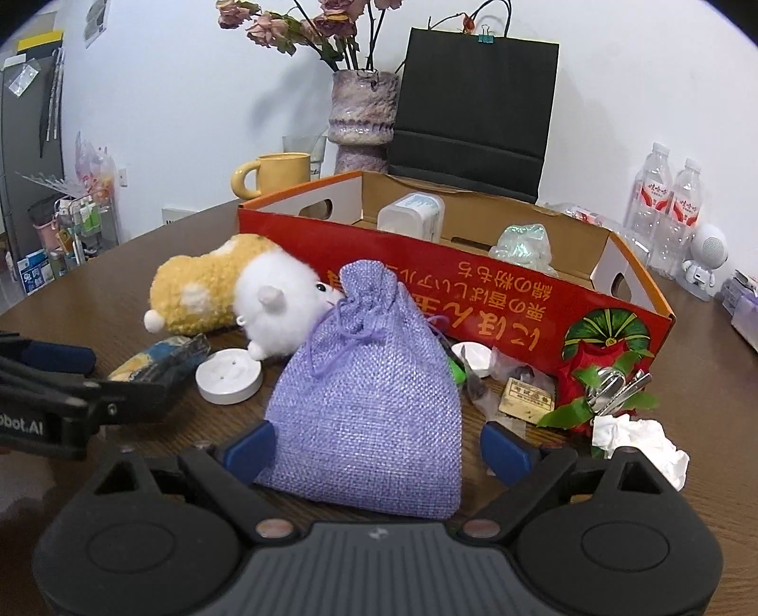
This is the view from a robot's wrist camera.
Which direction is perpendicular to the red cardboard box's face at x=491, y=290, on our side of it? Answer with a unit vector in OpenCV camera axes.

x=-0.41, y=0.47, z=-0.78

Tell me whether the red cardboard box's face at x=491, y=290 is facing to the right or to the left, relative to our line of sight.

Left

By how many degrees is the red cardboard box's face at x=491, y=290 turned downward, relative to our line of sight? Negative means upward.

26

